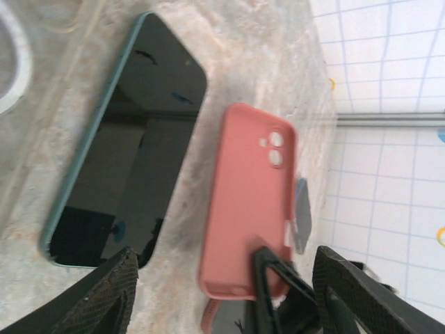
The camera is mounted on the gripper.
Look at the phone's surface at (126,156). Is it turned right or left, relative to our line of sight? Right
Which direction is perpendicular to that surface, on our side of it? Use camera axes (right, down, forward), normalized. [0.84, 0.11, -0.53]
